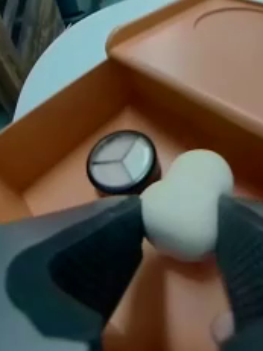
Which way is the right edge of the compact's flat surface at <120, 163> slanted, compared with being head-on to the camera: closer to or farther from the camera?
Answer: Closer.
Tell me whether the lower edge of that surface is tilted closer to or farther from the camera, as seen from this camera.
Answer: Closer.
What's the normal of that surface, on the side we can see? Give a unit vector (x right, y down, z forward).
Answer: x=-0.26, y=-0.44, z=-0.86
